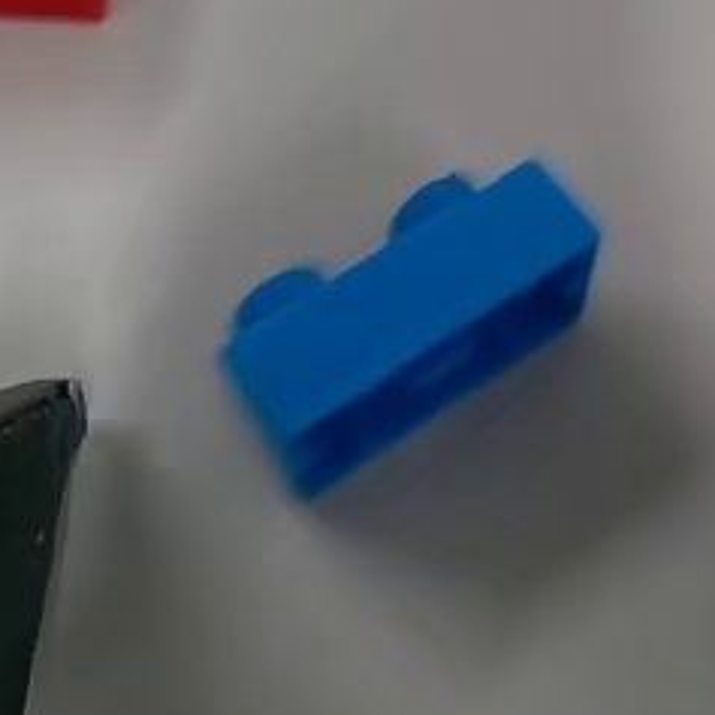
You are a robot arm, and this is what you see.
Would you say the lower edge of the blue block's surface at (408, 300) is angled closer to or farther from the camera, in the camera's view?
closer to the camera
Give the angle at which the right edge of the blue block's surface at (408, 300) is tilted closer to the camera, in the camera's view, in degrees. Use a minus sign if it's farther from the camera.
1
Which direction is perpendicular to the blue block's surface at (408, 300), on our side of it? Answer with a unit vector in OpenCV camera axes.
x=-0.05, y=-0.37, z=-0.93
